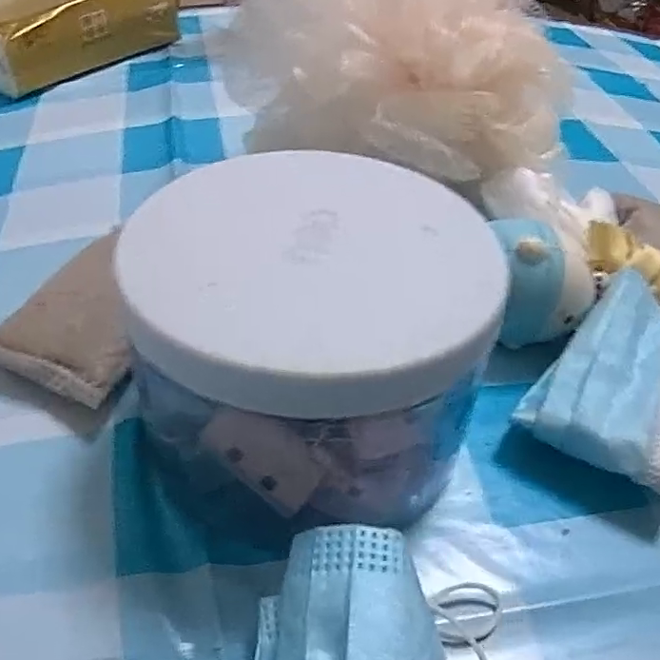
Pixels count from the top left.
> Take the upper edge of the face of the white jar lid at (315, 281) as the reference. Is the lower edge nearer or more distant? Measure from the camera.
nearer
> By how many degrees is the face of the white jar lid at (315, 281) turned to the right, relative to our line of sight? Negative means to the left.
5
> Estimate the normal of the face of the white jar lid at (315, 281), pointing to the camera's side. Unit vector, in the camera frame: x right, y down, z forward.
(0.07, -0.74, -0.67)
